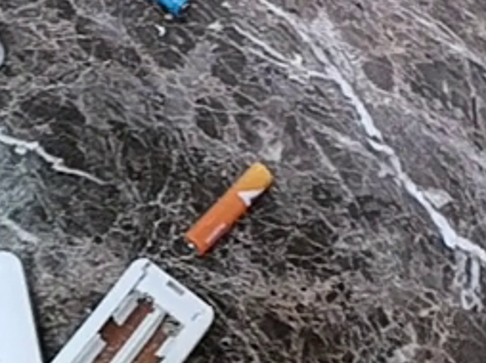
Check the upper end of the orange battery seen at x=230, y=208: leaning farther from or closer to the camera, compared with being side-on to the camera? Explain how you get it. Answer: Ends: upper x=267, y=168; lower x=192, y=247
Axis, lower to upper (right, down, forward): (0.65, -0.65, 0.40)
Result: farther from the camera
